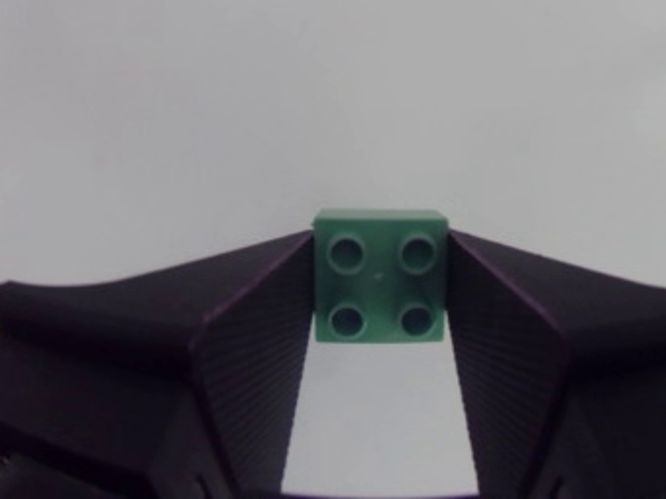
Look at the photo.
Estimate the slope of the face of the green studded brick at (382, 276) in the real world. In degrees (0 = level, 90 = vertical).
10 deg
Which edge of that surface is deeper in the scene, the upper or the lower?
Lower
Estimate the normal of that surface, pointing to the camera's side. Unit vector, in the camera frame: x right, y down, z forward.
x=-0.08, y=0.24, z=-0.97
